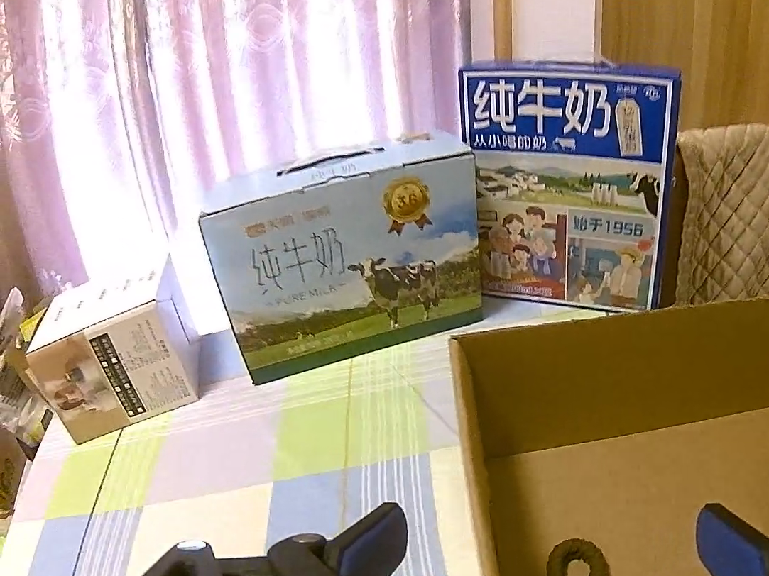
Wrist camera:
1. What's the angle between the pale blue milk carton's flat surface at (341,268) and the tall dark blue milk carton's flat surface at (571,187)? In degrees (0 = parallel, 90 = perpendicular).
40 degrees
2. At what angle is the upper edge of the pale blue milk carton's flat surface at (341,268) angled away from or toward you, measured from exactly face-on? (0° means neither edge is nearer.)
24 degrees toward
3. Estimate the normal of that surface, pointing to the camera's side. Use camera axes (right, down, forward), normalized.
x=0.19, y=0.44, z=-0.88
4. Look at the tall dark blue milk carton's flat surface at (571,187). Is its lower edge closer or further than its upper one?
further
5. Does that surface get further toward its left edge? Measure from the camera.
yes
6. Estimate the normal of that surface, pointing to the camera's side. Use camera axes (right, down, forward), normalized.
x=-0.47, y=0.48, z=-0.74
